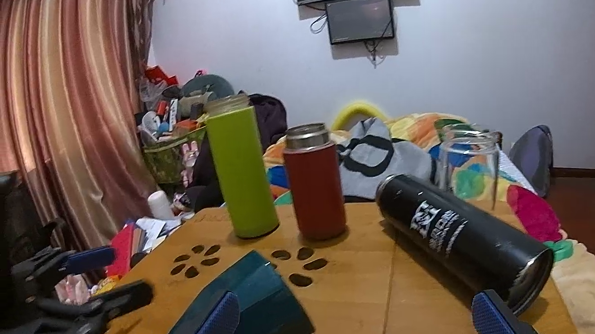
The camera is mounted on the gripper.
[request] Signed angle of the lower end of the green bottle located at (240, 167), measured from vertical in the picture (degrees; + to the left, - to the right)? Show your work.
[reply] Ends: lower (258, 236); upper (227, 97)
Result: -13
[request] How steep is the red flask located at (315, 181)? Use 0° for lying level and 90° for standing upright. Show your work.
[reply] Ends: upper (307, 124); lower (324, 239)
Axis, lower to upper (right, down, forward): x=-0.16, y=-0.95, z=-0.25
Up: x=-0.18, y=-0.94, z=-0.28
Result: 88 degrees.
